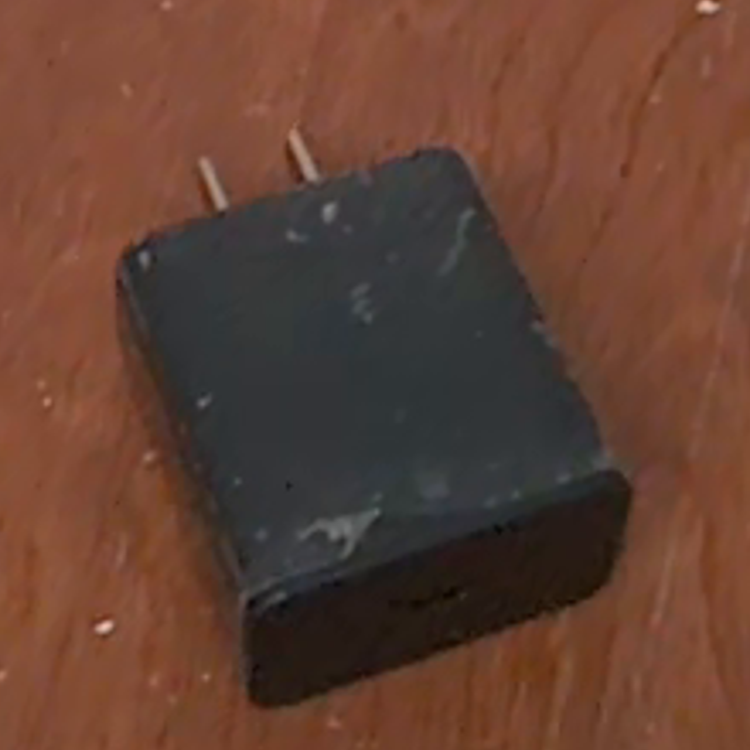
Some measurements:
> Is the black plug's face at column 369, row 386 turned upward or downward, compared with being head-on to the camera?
up
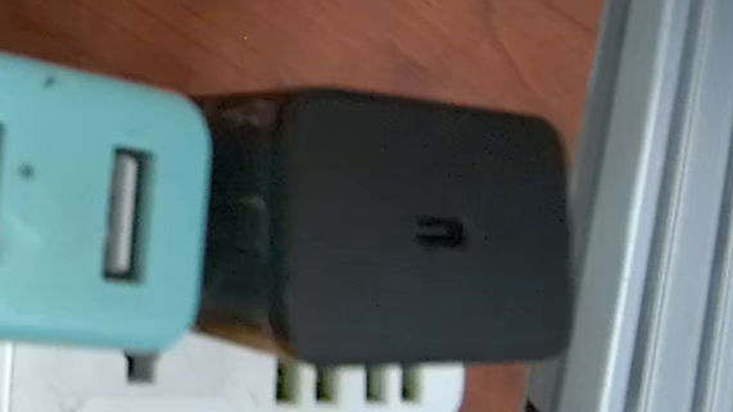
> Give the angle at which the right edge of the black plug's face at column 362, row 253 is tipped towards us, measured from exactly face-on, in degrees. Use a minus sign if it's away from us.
-49
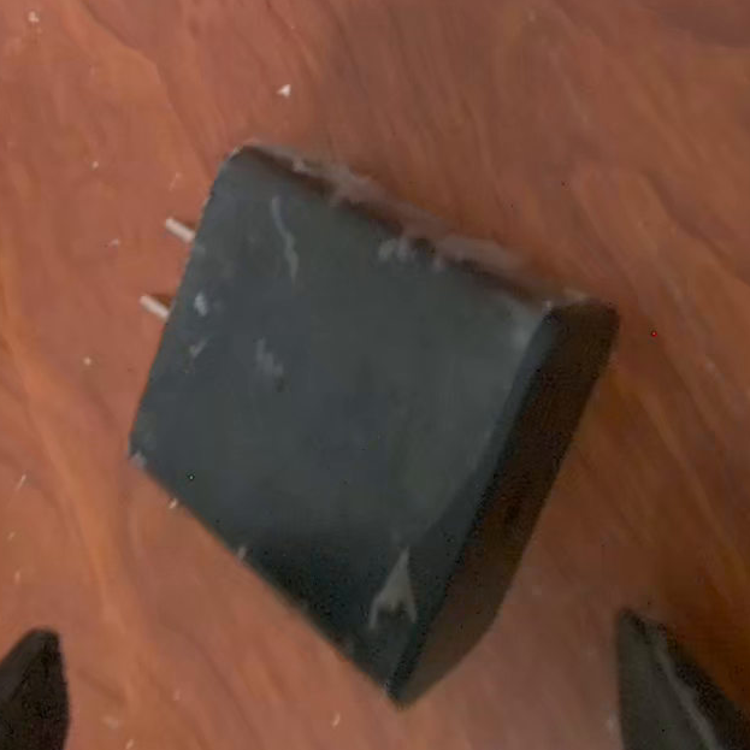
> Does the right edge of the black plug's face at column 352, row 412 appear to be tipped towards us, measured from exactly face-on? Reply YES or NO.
YES
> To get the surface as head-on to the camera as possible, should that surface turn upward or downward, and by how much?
turn it 7° up
